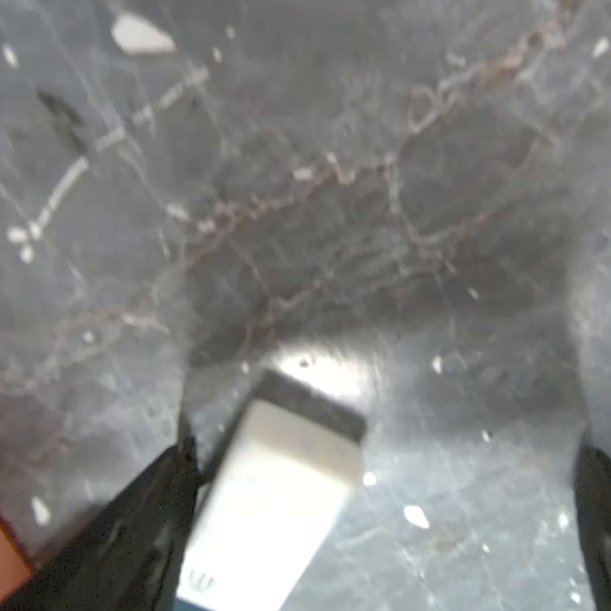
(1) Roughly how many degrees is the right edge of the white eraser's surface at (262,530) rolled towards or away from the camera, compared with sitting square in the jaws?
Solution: 3 degrees away from the camera
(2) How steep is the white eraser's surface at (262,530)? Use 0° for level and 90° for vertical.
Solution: 7 degrees
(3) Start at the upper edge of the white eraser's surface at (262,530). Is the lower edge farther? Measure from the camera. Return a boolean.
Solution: true
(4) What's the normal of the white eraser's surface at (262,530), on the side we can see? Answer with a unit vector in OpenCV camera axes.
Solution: [-0.14, 0.39, -0.91]
